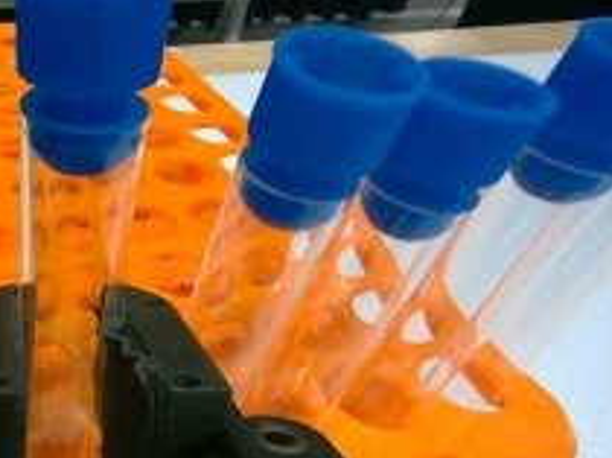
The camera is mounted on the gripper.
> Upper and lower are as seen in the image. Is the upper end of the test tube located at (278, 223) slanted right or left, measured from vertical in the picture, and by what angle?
right by 24 degrees
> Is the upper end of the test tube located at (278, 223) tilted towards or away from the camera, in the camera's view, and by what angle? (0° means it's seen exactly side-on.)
towards the camera by 44 degrees
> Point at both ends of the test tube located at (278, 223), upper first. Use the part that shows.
(361, 32) and (206, 387)
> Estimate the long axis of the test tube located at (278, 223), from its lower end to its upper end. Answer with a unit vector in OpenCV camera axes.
x=0.30, y=-0.70, z=-0.64
